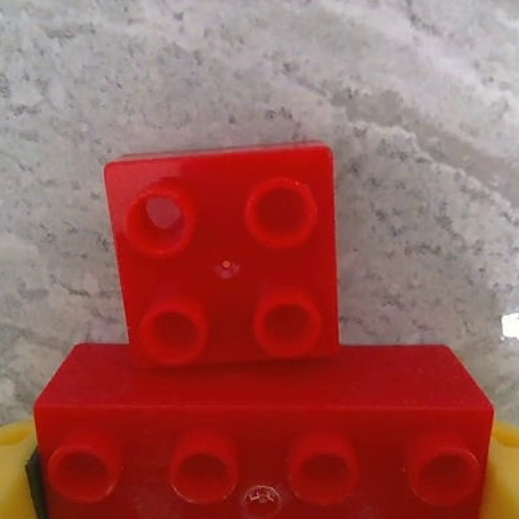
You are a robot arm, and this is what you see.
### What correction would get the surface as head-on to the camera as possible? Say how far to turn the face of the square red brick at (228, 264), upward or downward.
turn it 15 deg up

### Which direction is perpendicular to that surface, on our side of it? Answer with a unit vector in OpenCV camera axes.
[0.01, 0.26, -0.97]

